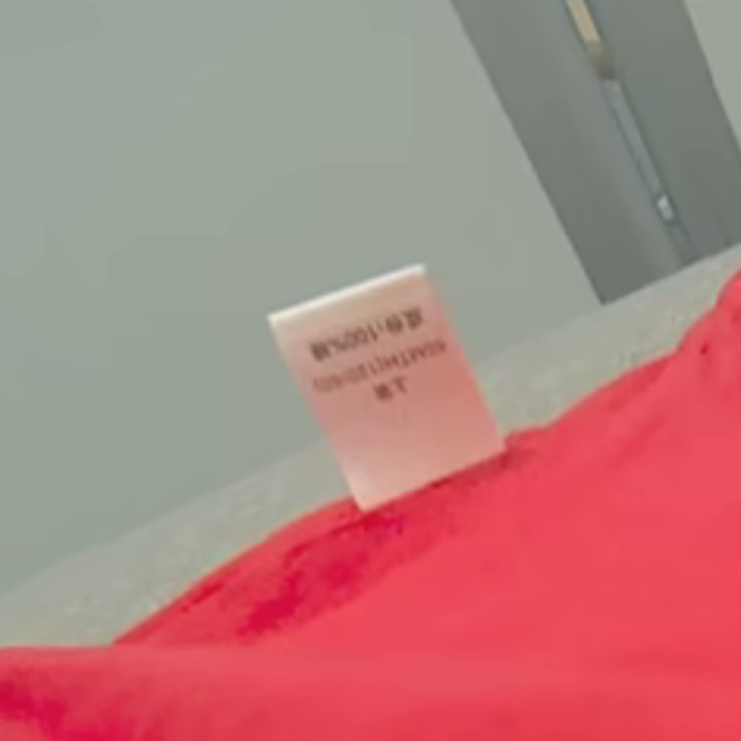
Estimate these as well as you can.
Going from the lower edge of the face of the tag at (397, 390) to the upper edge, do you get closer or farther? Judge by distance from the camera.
closer
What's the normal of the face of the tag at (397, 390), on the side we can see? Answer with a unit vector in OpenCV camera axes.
[0.03, 0.43, -0.90]
